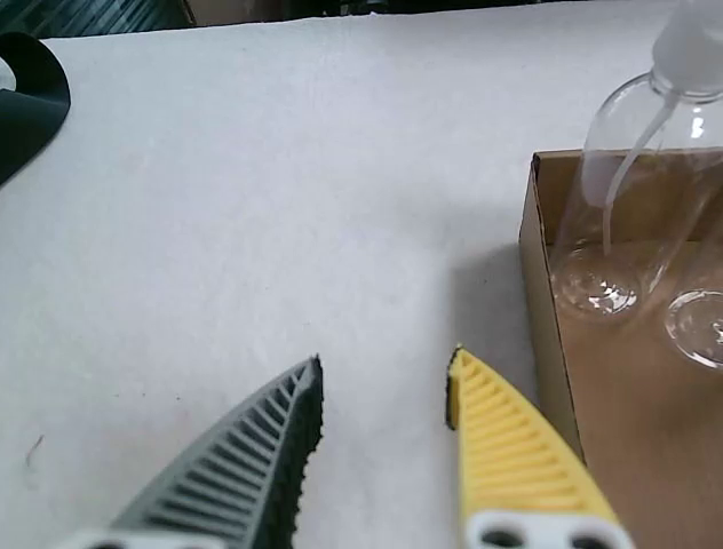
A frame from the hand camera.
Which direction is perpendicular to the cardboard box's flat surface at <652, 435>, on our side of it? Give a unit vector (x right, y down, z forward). [-0.07, -0.62, -0.78]
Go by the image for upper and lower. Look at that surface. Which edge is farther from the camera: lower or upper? Upper.
